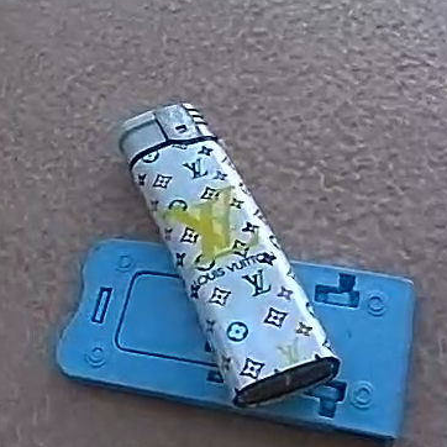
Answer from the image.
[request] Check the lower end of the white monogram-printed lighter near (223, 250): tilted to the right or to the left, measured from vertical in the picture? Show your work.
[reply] Ends: lower (291, 397); upper (145, 108)
Result: To the right
